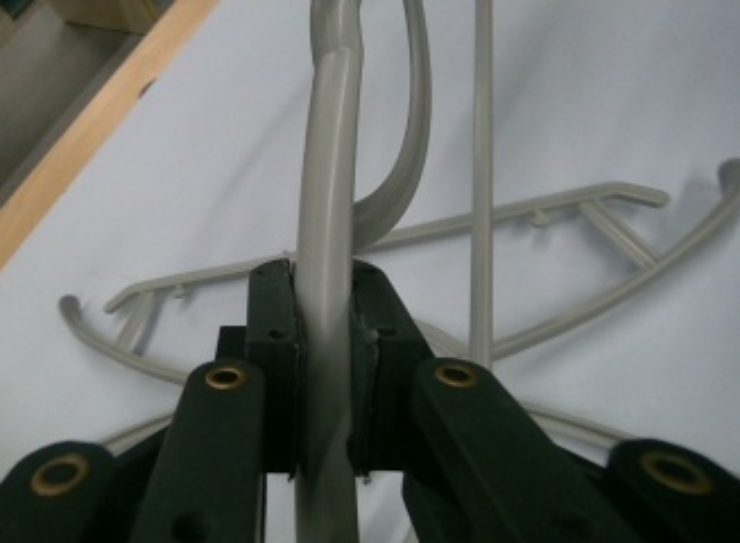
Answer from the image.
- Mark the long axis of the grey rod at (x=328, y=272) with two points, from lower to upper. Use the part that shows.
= (x=322, y=542) and (x=332, y=2)
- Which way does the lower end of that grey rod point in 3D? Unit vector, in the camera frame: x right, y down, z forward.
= x=0.00, y=0.98, z=-0.21
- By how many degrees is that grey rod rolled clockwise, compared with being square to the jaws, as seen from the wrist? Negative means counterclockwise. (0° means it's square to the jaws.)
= 3
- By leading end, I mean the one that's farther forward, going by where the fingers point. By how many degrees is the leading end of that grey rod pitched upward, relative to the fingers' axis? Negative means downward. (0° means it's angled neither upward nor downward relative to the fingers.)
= 60
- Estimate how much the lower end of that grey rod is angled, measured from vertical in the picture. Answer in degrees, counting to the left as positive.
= 1
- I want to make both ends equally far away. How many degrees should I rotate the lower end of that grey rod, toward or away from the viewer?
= turn it 16° away from the viewer
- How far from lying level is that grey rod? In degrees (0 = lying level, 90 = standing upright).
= 15°
